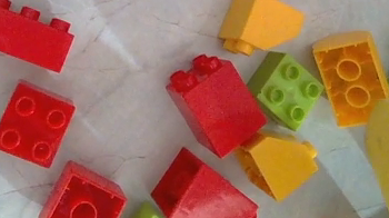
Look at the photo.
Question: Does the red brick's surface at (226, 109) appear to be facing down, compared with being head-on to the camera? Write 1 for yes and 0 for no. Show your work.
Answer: Normal (right, down, forward): (0.32, 0.17, -0.93)
Result: 1

